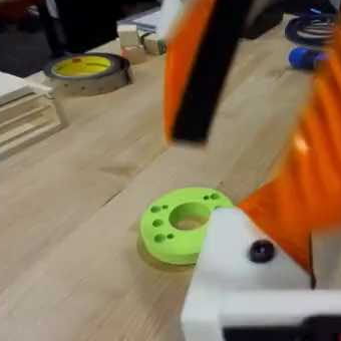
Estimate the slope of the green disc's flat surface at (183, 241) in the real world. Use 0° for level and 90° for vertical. 1°
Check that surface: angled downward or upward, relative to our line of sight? upward
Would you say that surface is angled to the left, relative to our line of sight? yes
